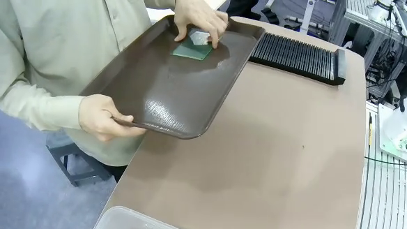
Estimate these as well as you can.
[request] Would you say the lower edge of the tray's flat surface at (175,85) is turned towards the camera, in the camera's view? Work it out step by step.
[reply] Normal (right, down, forward): x=-0.04, y=-0.67, z=-0.74
Result: Yes
